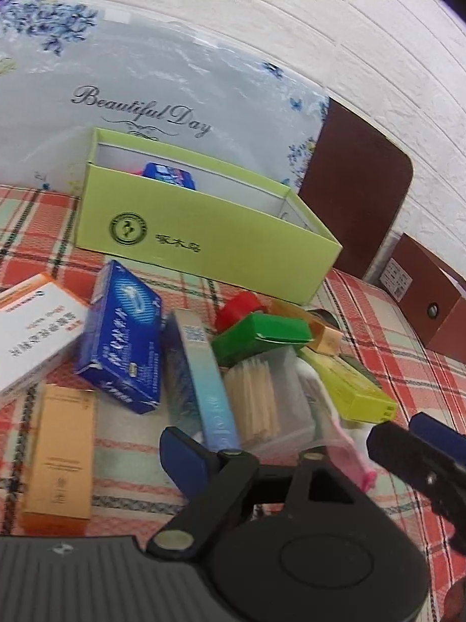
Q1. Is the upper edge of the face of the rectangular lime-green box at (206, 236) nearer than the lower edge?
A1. Yes

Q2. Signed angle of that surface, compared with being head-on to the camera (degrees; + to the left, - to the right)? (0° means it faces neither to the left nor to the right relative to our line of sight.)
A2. -12

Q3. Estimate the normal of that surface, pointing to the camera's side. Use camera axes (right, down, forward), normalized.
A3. x=0.20, y=0.67, z=-0.72

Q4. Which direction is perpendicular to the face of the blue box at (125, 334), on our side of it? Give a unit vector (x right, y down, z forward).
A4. x=0.79, y=-0.53, z=-0.31

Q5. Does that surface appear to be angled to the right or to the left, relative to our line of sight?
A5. Right

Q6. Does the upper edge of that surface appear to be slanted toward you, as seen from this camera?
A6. No

